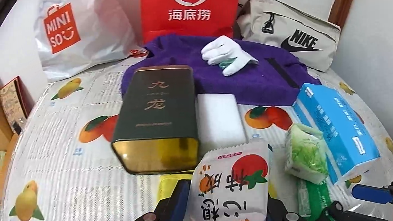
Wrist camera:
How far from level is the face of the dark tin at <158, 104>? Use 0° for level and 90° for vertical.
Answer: 1 degree
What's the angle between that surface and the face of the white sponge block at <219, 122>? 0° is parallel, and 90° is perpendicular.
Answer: 1 degree
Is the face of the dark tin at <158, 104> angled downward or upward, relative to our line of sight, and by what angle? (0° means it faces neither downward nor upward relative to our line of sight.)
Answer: up by 49 degrees
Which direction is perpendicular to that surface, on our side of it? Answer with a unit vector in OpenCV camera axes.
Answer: x=0.04, y=-0.73, z=-0.68
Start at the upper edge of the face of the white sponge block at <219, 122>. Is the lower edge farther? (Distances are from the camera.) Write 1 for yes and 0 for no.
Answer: 0
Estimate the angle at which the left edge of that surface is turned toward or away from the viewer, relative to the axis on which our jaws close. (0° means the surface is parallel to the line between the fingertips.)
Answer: toward by 8 degrees
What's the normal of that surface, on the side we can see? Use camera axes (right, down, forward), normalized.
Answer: x=0.04, y=-0.71, z=-0.70
